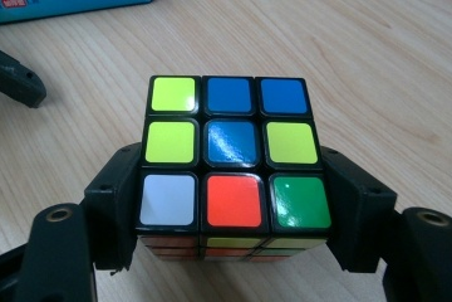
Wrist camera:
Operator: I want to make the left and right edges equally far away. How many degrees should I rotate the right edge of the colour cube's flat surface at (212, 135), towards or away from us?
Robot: Turn it 3° towards us
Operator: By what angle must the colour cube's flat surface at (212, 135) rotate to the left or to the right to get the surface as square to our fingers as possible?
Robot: 0°
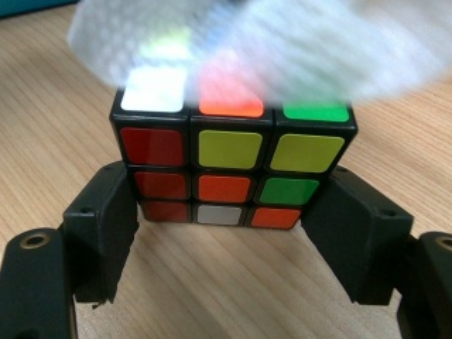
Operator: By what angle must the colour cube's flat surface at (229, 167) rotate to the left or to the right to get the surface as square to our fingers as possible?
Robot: Turn it 5° right
